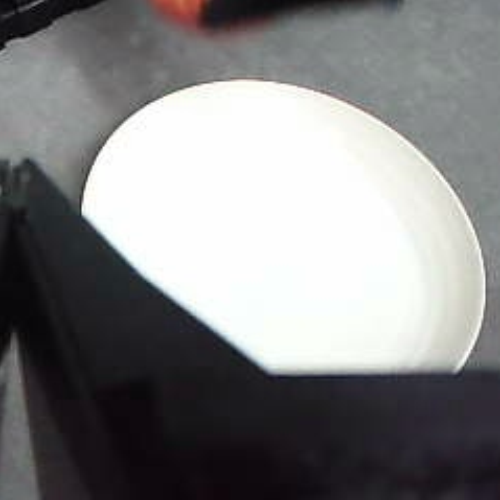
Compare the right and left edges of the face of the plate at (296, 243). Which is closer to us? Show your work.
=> Normal (right, down, forward): [0.16, -0.50, -0.85]
Result: Left
